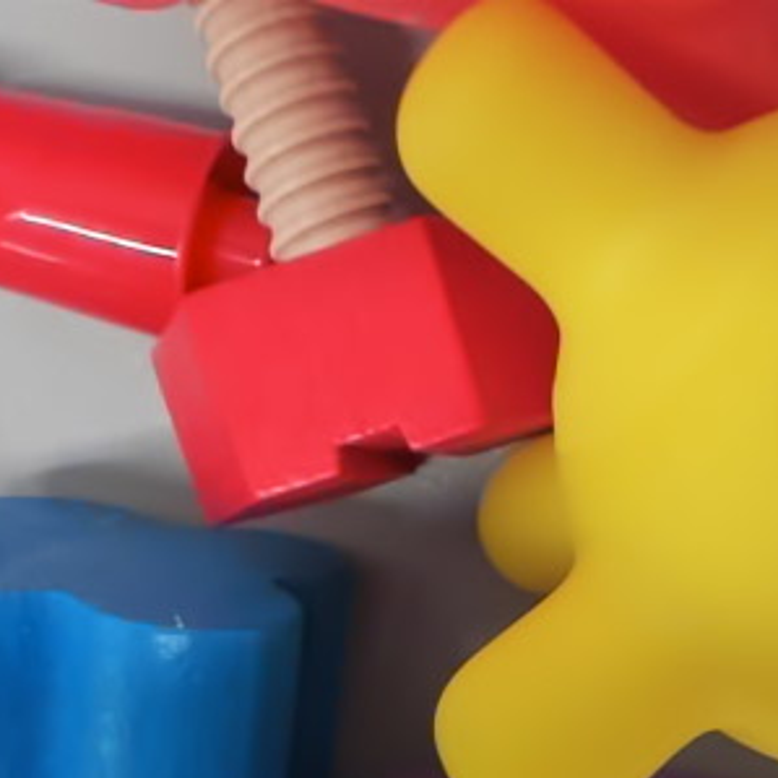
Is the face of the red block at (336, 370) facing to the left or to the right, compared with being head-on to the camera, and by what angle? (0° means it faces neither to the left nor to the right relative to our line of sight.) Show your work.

Normal (right, down, forward): (-0.27, -0.05, -0.96)
Result: to the left by 18°

